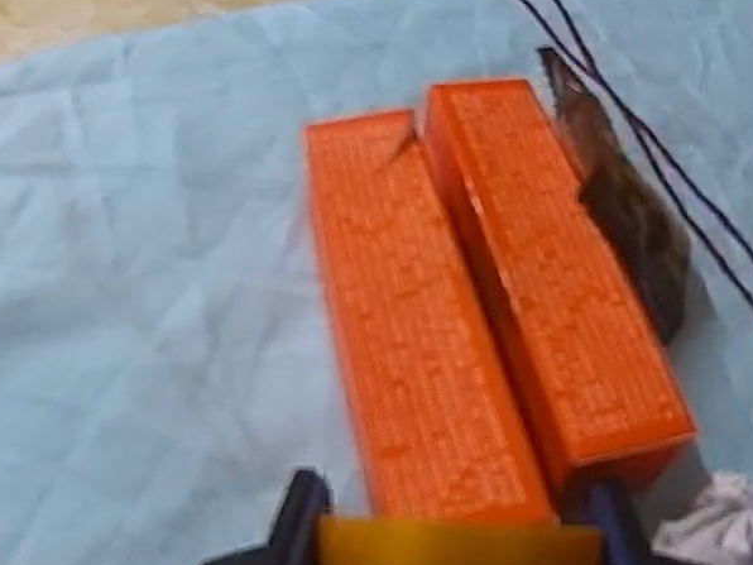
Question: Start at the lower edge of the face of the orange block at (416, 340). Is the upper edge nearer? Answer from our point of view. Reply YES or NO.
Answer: NO

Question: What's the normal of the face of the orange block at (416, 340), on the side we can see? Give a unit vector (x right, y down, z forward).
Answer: [-0.05, -0.60, -0.79]

